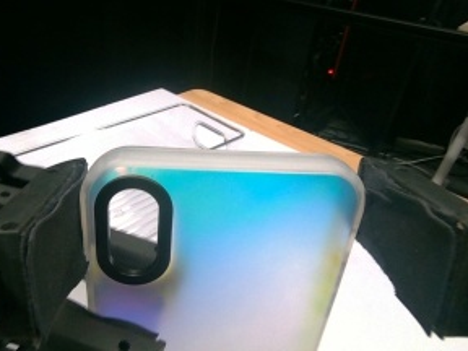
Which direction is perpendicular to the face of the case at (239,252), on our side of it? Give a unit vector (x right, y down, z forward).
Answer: [0.13, 0.38, -0.92]
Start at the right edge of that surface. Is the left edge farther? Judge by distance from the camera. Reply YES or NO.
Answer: NO
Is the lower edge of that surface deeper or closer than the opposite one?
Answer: Deeper.
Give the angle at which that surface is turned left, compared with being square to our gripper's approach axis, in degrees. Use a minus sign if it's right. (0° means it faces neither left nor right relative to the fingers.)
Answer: -1
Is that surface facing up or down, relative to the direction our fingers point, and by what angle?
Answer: Down by 1 degree.
